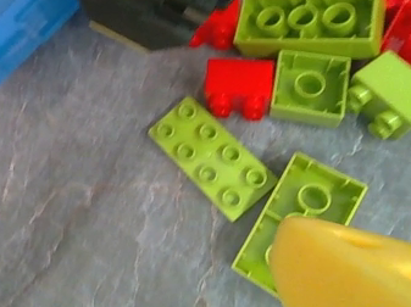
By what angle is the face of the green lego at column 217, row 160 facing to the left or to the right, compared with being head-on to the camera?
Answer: 2 degrees to the left
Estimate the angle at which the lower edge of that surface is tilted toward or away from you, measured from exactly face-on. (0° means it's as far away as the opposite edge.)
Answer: 11 degrees toward me
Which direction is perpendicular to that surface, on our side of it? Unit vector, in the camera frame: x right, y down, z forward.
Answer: (-0.06, -0.21, -0.98)
